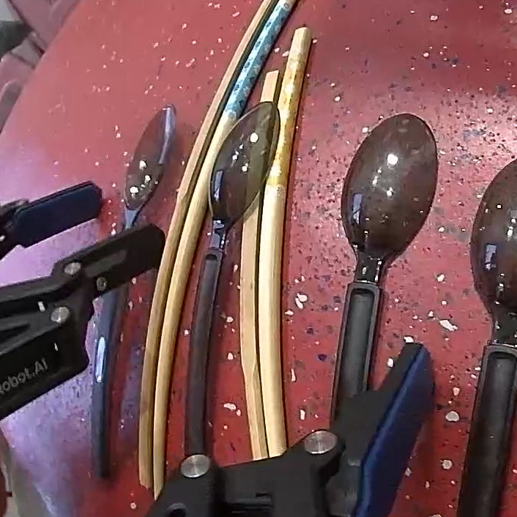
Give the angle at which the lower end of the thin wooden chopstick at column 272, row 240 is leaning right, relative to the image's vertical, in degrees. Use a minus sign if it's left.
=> -4
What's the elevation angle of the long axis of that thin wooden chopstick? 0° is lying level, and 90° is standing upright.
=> 0°
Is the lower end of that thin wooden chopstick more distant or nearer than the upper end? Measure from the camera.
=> nearer
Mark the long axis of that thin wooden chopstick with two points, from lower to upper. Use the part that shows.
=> column 277, row 455 and column 307, row 27
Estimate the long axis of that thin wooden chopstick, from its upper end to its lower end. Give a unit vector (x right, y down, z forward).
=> (-0.07, 0.95, -0.30)
